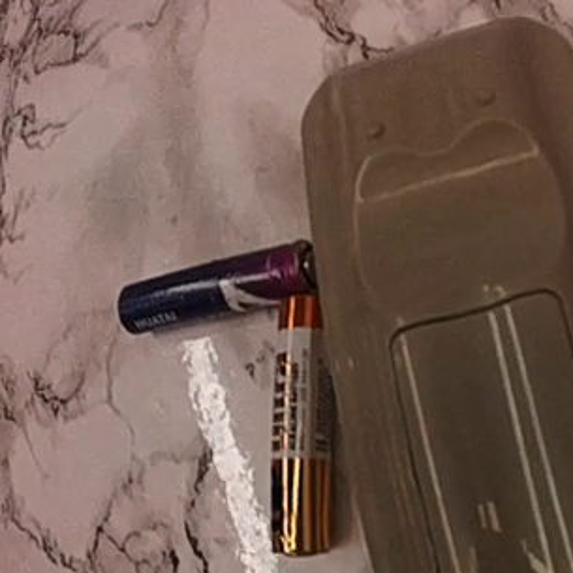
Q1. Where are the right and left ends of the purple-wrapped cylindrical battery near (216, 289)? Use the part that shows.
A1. (314, 268) and (119, 315)

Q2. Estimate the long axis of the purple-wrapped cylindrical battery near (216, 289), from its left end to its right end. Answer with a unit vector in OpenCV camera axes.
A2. [0.87, -0.16, -0.47]

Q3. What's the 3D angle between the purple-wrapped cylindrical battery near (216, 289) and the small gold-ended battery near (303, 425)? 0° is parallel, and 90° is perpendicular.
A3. 86 degrees

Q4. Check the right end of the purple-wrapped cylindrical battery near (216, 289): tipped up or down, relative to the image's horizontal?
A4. up

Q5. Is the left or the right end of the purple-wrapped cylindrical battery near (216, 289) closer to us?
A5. right

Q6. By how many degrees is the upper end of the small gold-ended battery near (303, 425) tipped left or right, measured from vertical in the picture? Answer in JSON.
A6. {"direction": "none", "degrees": 0}

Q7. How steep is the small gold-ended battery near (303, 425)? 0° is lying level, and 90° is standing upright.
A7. 2 degrees

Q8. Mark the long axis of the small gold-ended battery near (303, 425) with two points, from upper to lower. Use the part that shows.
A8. (307, 295) and (305, 554)

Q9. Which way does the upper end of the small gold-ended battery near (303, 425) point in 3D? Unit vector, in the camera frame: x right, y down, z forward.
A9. [0.06, -0.96, 0.28]

